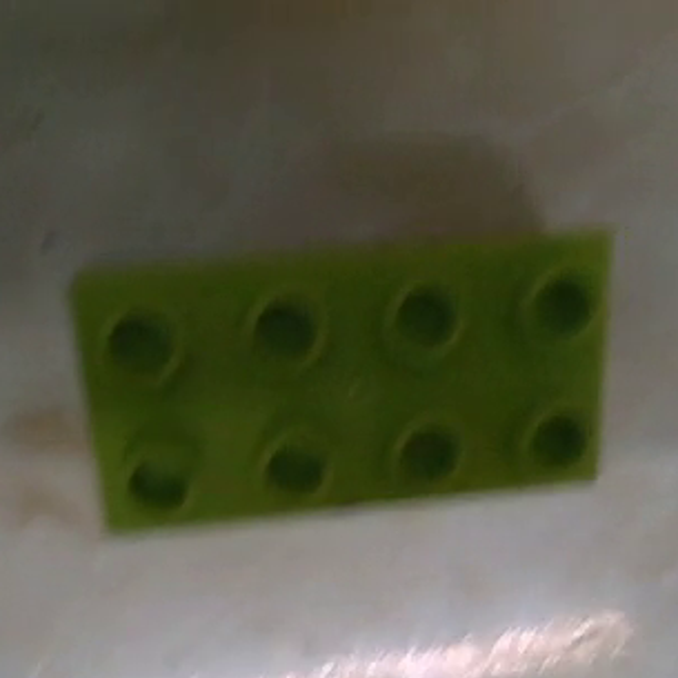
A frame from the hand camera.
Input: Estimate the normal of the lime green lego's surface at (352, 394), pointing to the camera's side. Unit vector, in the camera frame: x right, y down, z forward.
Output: [0.15, 0.12, -0.98]
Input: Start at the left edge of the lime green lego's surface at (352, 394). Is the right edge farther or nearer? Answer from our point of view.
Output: Farther
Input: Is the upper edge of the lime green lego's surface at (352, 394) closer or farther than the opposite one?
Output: Closer
